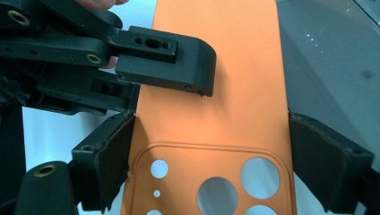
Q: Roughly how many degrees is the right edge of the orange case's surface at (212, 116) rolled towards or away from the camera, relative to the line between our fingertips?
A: 1° towards
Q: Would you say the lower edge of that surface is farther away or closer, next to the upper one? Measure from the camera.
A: closer
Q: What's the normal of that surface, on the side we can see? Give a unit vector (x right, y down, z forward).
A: [-0.01, -0.35, -0.94]
